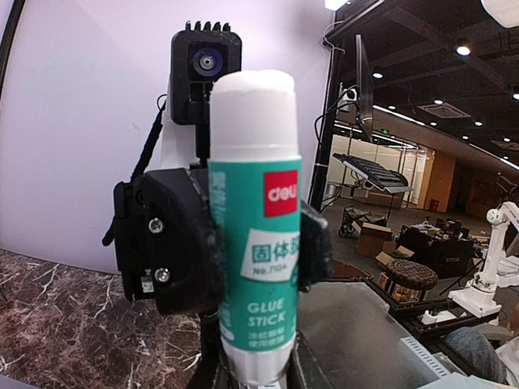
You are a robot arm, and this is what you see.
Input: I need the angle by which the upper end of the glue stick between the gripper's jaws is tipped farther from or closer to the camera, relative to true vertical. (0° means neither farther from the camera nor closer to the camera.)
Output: 0 deg
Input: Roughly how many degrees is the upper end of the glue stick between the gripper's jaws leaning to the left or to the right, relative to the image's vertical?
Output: 1 deg to the left
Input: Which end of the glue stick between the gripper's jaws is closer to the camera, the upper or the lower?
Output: the upper end
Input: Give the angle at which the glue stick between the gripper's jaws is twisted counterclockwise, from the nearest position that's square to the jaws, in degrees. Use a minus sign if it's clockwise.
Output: 0
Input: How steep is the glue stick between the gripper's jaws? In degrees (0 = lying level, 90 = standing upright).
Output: 80 deg
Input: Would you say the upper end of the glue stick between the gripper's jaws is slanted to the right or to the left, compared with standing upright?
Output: to the left
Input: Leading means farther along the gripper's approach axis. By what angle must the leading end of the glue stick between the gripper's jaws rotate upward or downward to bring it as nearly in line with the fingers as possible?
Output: turn it 75 deg downward
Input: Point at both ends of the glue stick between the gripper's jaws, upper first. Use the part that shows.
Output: (254, 71) and (261, 384)
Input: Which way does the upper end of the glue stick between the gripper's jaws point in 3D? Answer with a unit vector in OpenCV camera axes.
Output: [-0.02, -0.99, -0.14]
